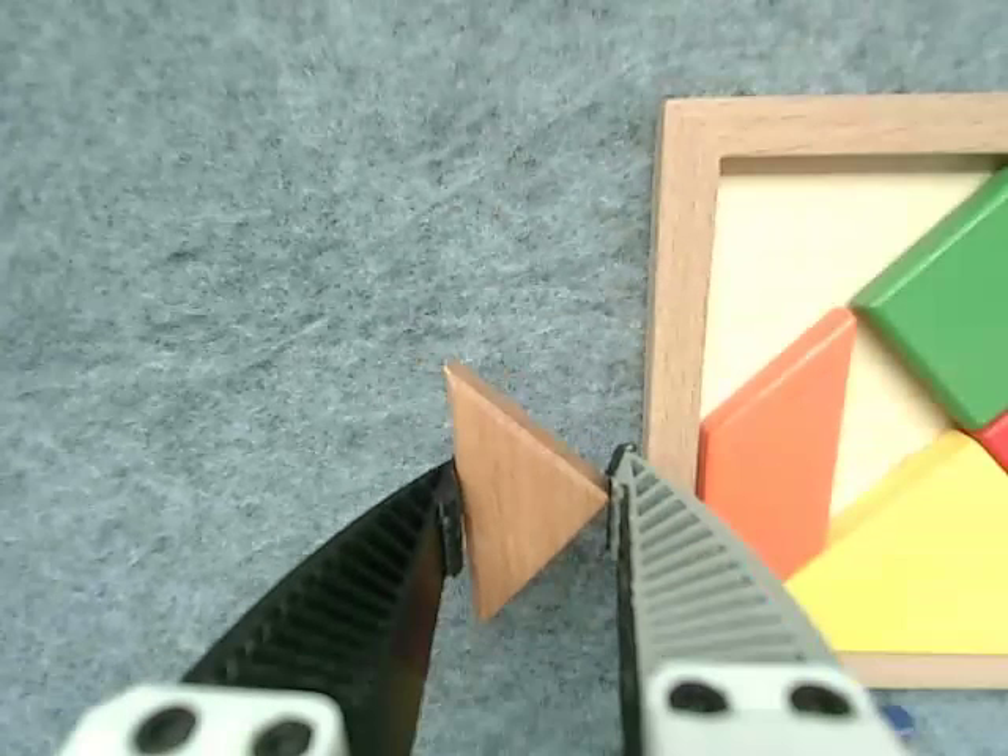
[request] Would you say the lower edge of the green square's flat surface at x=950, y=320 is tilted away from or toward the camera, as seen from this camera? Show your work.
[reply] Normal (right, down, forward): (-0.04, 0.26, -0.96)
Result: Away.
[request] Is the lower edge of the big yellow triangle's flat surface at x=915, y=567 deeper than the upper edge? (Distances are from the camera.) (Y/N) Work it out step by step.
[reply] Normal (right, down, forward): (-0.08, 0.29, -0.96)
Result: Y
